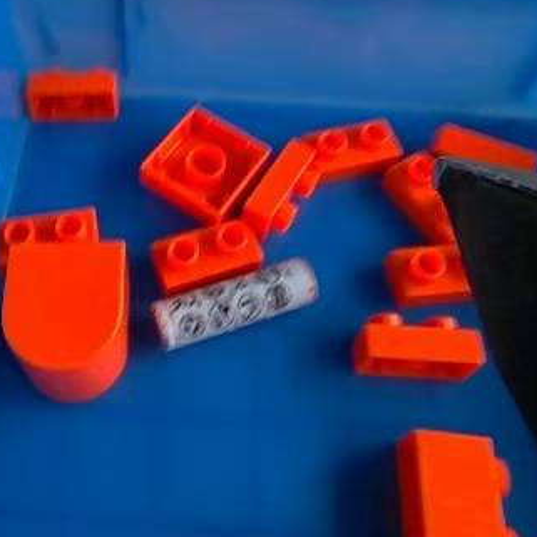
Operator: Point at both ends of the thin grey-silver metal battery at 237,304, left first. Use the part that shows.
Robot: 158,330 and 316,277
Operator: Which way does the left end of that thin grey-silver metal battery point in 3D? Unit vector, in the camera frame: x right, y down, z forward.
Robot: [-0.92, 0.31, -0.25]
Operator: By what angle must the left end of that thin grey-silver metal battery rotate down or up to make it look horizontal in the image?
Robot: Turn it 19° up
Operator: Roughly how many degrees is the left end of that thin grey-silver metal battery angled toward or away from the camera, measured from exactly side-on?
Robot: 11° toward the camera
